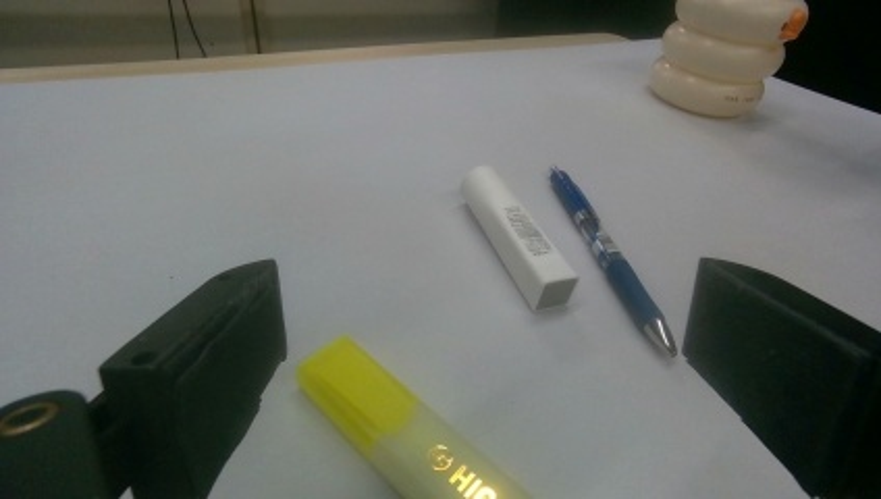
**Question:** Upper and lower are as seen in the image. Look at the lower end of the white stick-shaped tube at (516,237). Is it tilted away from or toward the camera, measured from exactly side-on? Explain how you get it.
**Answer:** Ends: lower (563,305); upper (470,170)
Axis, upper to lower (right, down, forward): [0.34, 0.67, -0.65]
Result: toward the camera

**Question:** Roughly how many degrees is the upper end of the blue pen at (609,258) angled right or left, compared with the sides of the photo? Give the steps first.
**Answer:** Ends: upper (552,168); lower (672,356)
Result: left by 33 deg

